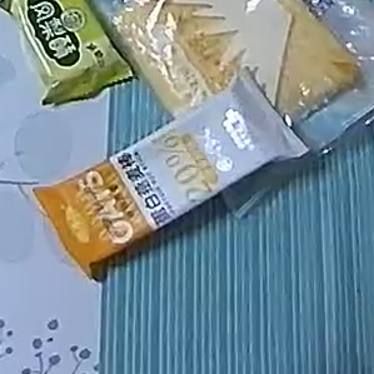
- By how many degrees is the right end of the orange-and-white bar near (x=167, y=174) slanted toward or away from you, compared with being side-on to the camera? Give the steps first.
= Ends: right (x=275, y=103); left (x=57, y=240)
Axis, left to right (right, down, forward): (0.83, -0.55, -0.02)
Result: toward by 2°
